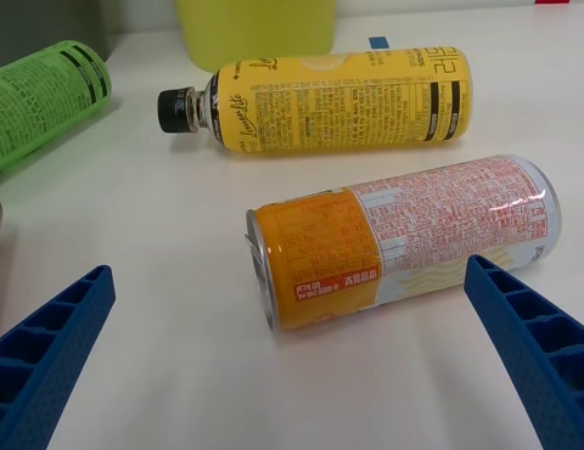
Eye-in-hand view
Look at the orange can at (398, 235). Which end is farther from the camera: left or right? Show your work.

Ends: right (553, 189); left (256, 277)
Axis, left to right (right, down, forward): [0.95, -0.26, 0.16]
Result: Right.

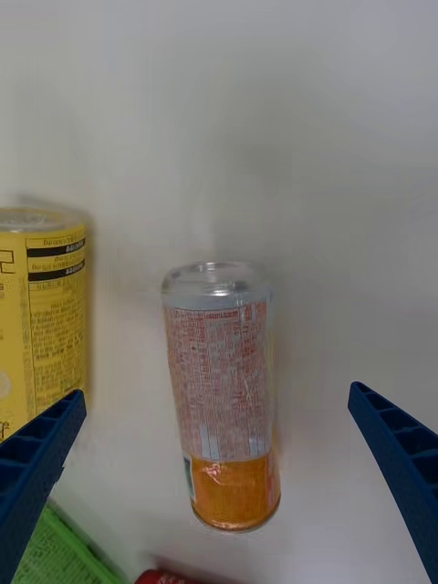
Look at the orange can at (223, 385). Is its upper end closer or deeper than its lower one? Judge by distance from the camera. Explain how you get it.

Ends: upper (211, 262); lower (237, 530)
Axis, lower to upper (right, down, forward): [-0.09, -0.95, -0.29]
Result: Closer.

